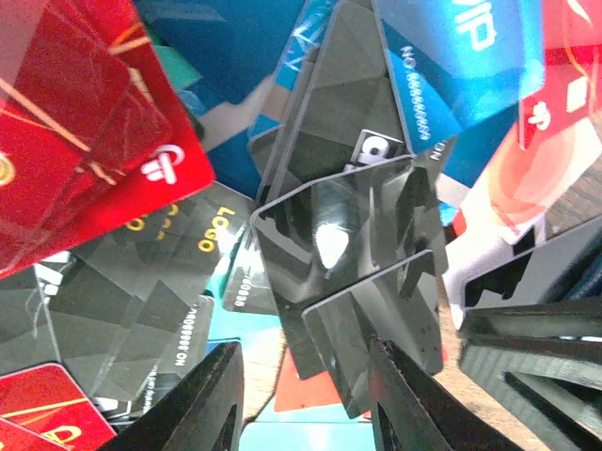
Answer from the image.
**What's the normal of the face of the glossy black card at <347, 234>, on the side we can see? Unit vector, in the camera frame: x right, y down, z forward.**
[0.34, 0.49, -0.80]

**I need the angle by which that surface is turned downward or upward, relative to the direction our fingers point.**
8° down

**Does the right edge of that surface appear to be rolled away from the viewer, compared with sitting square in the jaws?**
Yep

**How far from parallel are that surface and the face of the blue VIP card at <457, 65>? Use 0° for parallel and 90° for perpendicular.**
8°

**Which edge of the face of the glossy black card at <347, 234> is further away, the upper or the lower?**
Lower

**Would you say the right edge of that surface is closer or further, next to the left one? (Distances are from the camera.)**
Further

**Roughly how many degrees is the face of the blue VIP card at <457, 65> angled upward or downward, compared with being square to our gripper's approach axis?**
0°

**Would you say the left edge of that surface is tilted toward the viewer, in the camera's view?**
Yep

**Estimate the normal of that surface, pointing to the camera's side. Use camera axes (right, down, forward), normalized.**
[0.31, 0.38, -0.87]

